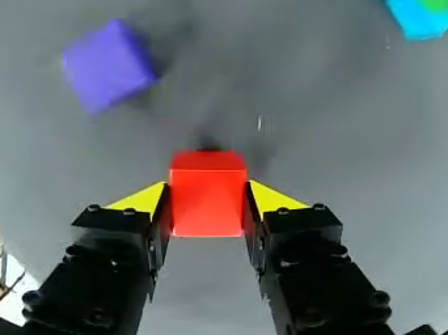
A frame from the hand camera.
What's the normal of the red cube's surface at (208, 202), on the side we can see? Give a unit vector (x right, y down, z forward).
(0.05, 0.32, -0.95)

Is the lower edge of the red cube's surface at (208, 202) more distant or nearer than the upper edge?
More distant.

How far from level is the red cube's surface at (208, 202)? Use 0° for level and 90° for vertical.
1 degree.

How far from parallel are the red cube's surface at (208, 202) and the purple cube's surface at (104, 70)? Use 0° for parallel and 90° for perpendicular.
2 degrees.

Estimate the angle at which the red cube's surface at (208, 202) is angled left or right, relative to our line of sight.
0 degrees.

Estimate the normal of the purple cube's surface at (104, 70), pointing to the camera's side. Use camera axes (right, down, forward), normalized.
(0.06, 0.35, -0.94)

